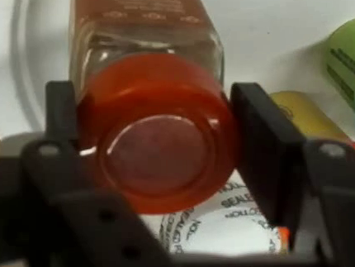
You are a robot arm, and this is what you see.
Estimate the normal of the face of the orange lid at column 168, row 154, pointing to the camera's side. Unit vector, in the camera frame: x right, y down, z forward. x=0.19, y=0.53, z=-0.83
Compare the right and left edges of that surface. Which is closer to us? the left edge
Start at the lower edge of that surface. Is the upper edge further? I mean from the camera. no
